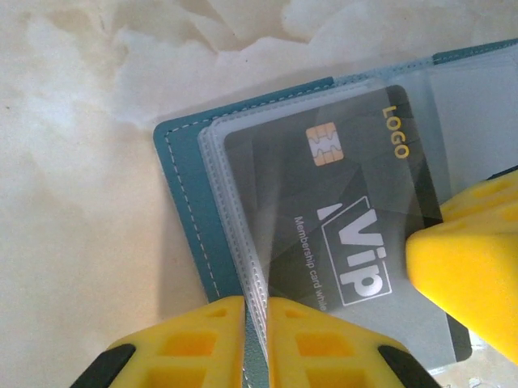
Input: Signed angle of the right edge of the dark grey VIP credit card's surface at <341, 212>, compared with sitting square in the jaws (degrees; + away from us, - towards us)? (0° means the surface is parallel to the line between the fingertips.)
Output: 2
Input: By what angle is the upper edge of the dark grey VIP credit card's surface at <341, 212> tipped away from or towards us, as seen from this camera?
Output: 6° towards
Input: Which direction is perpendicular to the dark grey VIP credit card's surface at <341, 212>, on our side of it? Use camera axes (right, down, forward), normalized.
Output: (0.05, 0.04, -1.00)
